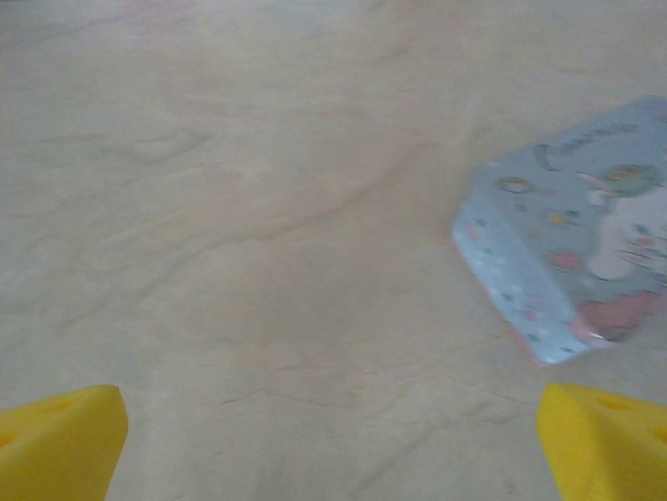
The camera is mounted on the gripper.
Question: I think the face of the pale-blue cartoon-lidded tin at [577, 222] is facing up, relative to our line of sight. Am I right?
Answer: yes

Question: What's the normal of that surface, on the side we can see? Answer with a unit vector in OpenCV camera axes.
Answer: [0.01, -0.47, -0.88]

